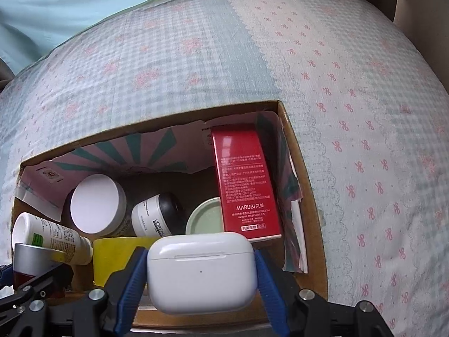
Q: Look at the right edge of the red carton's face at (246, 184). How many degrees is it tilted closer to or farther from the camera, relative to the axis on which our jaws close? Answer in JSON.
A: {"direction": "closer", "degrees": 7}
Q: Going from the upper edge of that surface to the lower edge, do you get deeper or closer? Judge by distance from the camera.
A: closer
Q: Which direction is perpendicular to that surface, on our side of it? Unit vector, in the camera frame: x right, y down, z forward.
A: x=-0.01, y=-0.46, z=-0.89
